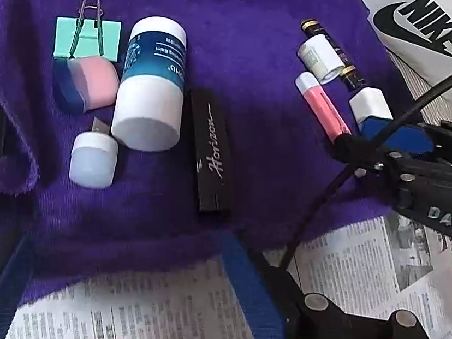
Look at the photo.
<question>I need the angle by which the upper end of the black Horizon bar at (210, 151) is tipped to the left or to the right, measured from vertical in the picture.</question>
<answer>left by 6°</answer>
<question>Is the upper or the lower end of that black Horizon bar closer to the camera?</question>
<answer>lower</answer>
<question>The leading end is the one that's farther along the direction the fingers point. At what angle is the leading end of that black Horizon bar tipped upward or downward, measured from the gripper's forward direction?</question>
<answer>up by 49°</answer>
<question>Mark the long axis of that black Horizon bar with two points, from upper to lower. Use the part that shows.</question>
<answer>(203, 89) and (216, 214)</answer>
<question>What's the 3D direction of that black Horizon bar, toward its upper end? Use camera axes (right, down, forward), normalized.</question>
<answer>(-0.11, -0.92, 0.36)</answer>
